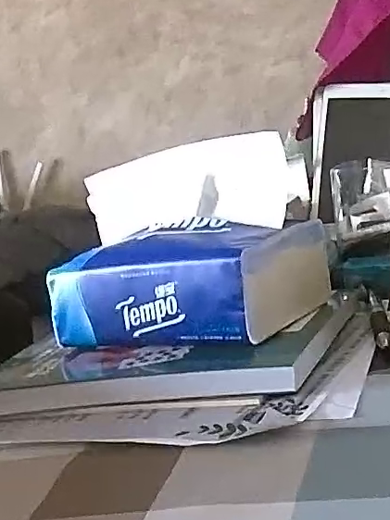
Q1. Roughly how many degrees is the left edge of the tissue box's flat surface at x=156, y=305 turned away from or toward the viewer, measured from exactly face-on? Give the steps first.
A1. Normal (right, down, forward): [-0.58, 0.13, -0.80]
Result: away from the viewer by 39°

